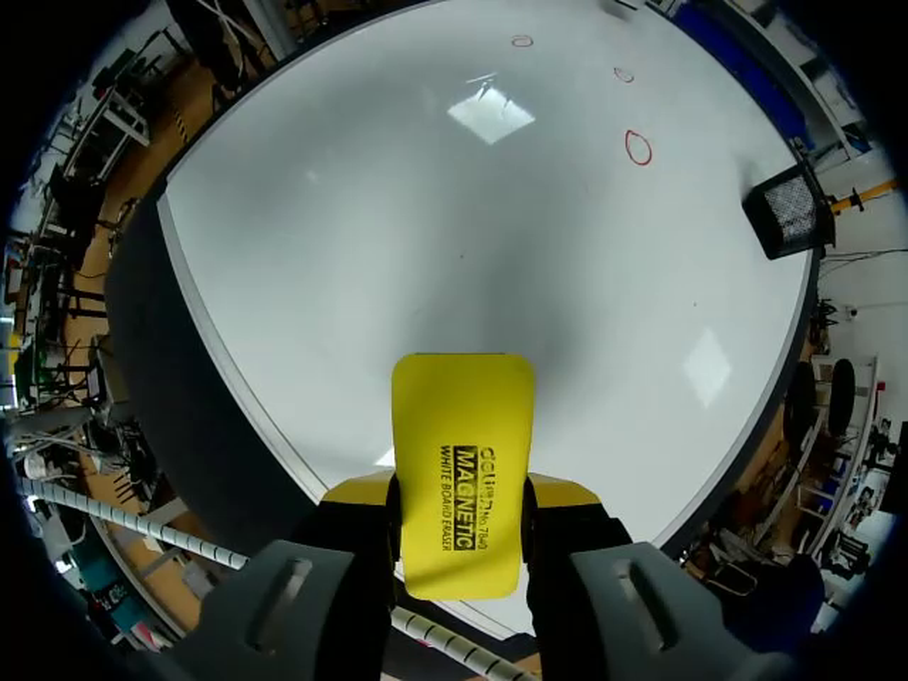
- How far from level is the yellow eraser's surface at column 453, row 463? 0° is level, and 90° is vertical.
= 4 degrees
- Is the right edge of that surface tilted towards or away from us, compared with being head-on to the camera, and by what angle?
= towards by 2 degrees
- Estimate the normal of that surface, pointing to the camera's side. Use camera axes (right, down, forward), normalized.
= x=-0.03, y=-0.08, z=-1.00
